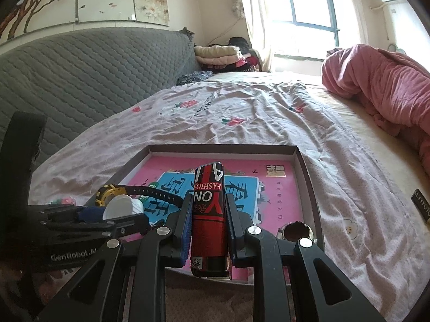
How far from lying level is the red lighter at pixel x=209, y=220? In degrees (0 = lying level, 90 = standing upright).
21°.
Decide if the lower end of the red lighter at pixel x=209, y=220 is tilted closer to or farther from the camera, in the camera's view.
Closer.
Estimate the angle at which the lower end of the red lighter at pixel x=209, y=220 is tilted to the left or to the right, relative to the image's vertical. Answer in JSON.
{"direction": "none", "degrees": 0}
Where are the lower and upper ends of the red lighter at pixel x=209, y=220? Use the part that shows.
x=209, y=277 and x=209, y=162
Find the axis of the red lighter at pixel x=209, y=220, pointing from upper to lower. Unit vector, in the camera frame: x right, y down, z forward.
[0.02, 0.84, -0.54]
